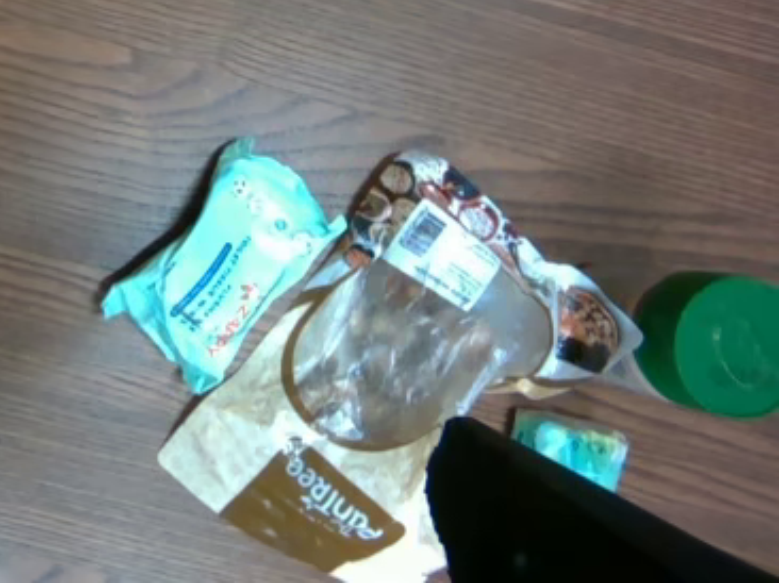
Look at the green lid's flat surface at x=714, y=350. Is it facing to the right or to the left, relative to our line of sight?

To the right.

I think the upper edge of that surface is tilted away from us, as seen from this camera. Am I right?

Nope.

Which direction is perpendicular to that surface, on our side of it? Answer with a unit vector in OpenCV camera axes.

(0.43, 0.12, -0.90)

